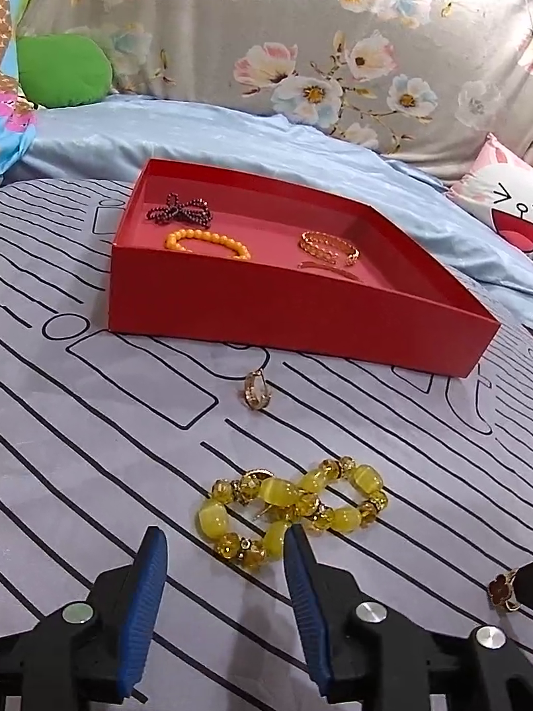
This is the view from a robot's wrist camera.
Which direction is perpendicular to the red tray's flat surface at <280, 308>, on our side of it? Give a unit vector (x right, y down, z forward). (0.17, 0.64, -0.74)
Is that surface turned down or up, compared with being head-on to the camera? Down
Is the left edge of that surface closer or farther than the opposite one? Closer
